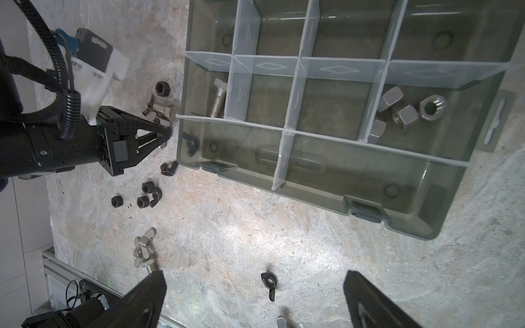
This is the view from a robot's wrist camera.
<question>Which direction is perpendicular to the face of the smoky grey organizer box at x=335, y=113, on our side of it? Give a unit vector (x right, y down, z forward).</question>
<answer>(-0.34, 0.09, -0.94)</answer>
